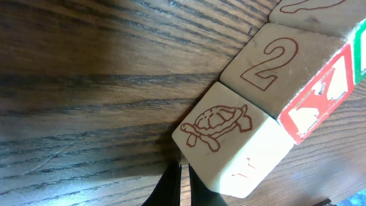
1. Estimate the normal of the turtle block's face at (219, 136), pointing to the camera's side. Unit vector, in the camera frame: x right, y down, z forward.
x=-0.60, y=-0.40, z=-0.70
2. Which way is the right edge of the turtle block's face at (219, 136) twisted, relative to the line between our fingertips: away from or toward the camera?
toward the camera
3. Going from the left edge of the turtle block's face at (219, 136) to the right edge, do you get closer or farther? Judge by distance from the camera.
closer
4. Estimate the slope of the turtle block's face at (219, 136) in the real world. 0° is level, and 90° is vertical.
85°
